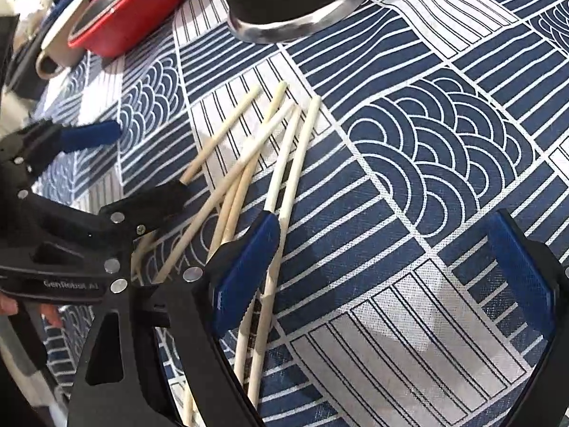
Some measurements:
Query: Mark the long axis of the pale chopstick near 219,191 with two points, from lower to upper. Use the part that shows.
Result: 157,285 and 291,102
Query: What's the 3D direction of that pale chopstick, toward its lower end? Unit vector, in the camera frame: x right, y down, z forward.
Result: [-0.60, 0.80, 0.04]
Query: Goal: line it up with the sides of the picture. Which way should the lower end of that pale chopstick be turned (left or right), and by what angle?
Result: Turn it 36 degrees right
